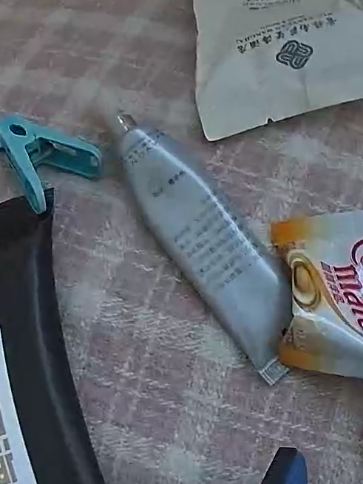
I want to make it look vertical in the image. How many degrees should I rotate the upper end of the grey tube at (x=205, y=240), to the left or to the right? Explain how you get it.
Ends: upper (x=119, y=113); lower (x=299, y=363)
Result: Turn it 36 degrees to the right.
